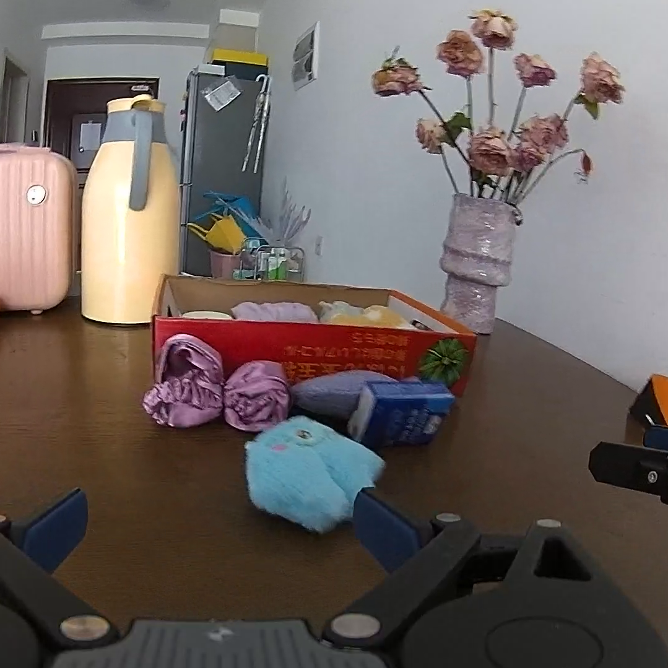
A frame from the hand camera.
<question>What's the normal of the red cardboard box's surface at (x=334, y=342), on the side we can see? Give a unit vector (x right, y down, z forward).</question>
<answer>x=0.29, y=0.32, z=-0.90</answer>
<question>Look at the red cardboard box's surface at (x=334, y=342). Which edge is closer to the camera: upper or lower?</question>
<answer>Upper</answer>
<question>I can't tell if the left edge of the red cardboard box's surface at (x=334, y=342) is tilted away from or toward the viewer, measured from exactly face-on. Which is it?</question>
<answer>Toward</answer>
